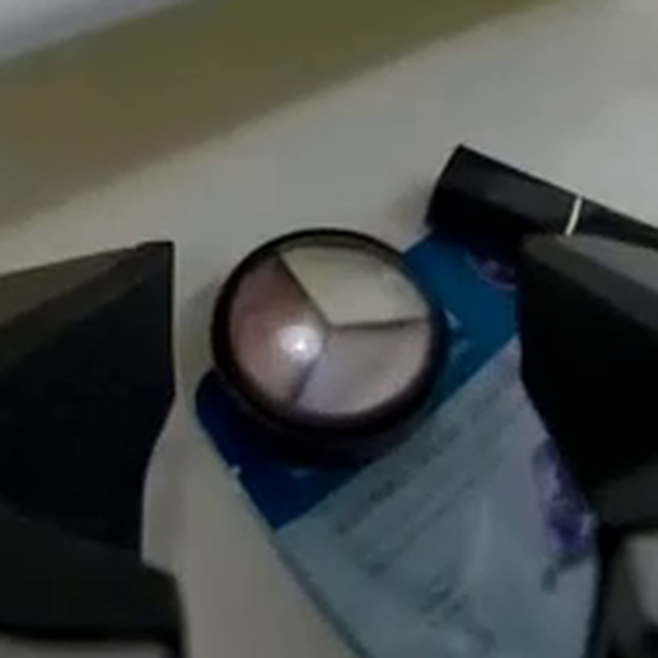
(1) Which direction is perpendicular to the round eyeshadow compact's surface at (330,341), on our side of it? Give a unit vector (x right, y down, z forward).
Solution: (0.10, -0.37, -0.93)
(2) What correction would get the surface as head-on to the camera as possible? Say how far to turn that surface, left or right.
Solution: turn it 6 deg left
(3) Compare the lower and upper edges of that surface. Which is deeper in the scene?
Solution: upper
